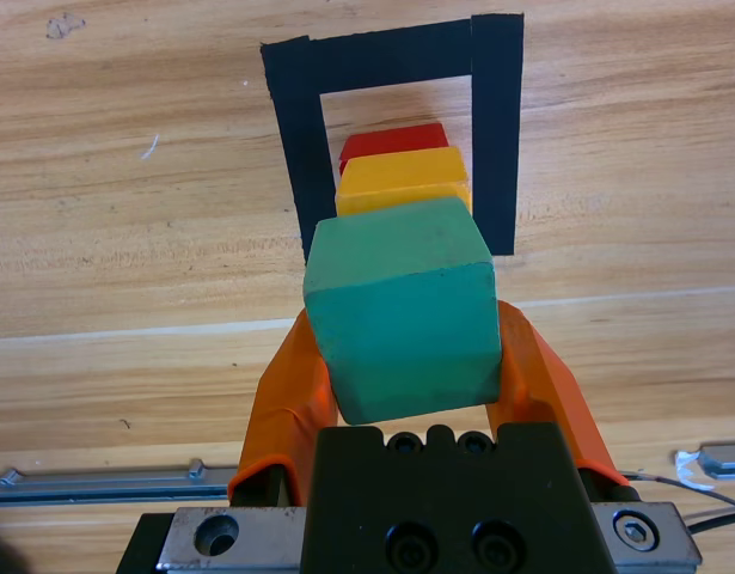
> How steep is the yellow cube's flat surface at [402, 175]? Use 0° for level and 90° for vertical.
87°
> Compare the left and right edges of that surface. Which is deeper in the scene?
left
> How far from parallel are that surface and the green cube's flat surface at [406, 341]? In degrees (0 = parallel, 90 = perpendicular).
86°
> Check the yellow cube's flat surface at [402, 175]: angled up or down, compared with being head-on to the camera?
up
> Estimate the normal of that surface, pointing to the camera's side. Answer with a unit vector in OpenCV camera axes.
(-0.18, -0.83, -0.53)
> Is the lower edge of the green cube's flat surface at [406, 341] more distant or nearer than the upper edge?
more distant
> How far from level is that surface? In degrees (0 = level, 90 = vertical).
3°
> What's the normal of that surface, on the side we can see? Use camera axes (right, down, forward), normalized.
(-0.01, 0.48, -0.88)
